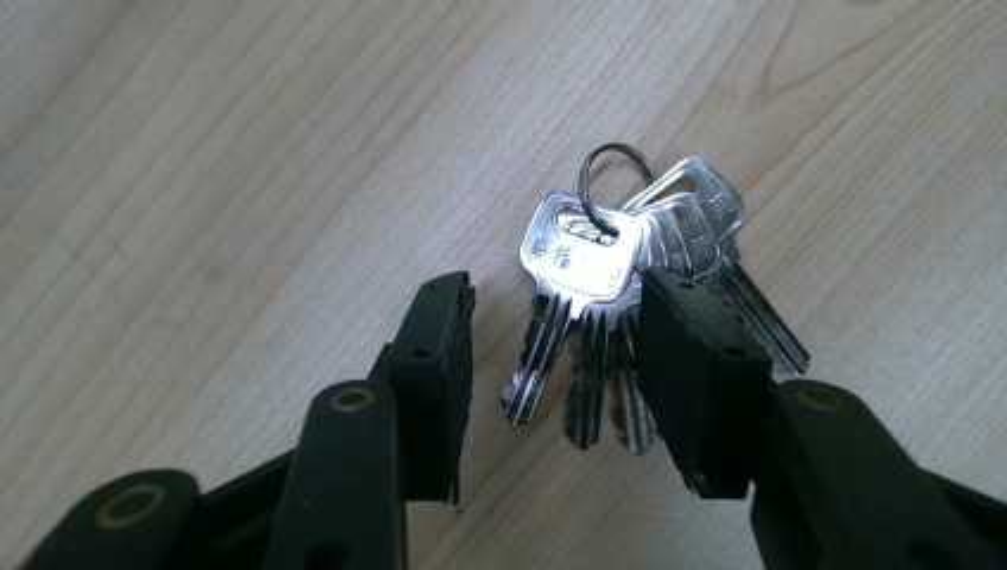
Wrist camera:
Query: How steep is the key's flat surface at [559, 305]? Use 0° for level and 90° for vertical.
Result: 3°
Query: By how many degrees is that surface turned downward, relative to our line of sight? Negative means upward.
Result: 3
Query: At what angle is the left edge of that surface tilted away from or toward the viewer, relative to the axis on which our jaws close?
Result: 6° away from the viewer
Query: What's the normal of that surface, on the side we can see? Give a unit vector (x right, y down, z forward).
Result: x=-0.11, y=0.02, z=-0.99
